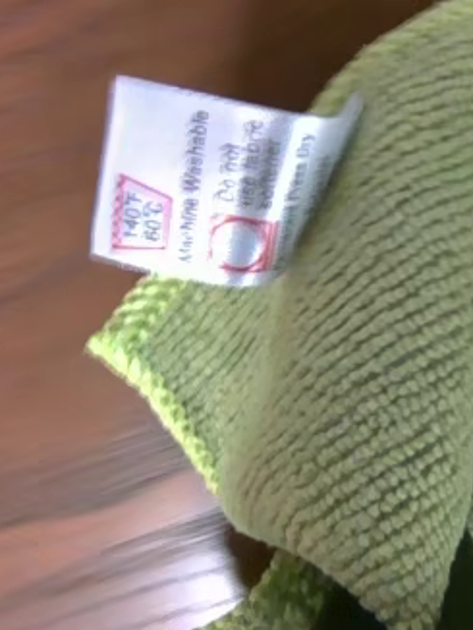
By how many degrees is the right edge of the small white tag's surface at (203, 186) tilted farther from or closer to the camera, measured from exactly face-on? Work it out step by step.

Normal (right, down, forward): x=-0.42, y=0.16, z=-0.89
Result: 27° closer to the camera

